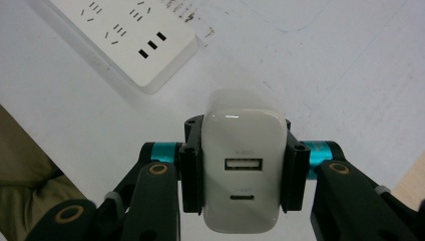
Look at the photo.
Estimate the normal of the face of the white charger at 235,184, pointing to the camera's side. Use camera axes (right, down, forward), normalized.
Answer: x=0.00, y=0.28, z=-0.96
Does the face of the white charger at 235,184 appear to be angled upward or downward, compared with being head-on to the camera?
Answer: down
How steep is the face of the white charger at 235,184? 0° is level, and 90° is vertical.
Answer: 25°
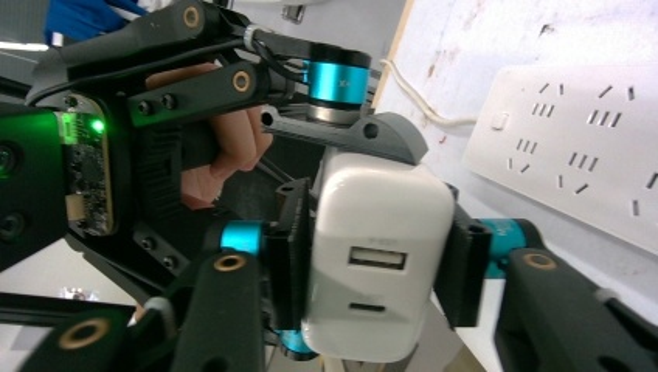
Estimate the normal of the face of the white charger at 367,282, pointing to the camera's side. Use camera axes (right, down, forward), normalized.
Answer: x=-0.11, y=0.34, z=-0.93
